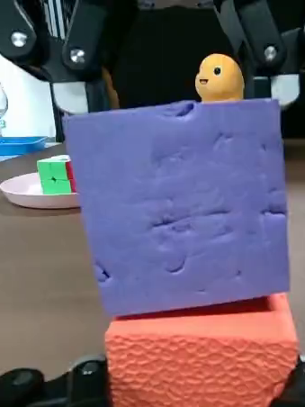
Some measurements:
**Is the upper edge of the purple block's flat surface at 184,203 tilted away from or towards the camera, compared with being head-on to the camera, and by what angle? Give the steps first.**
Normal (right, down, forward): x=-0.11, y=0.16, z=-0.98
Result: 9° towards the camera

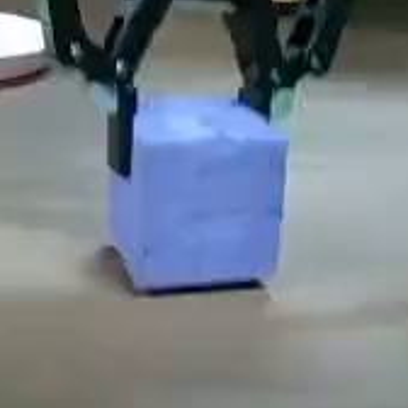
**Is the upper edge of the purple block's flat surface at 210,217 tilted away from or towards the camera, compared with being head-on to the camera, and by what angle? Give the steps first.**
Normal (right, down, forward): x=0.31, y=0.39, z=-0.87
Result: 25° towards the camera

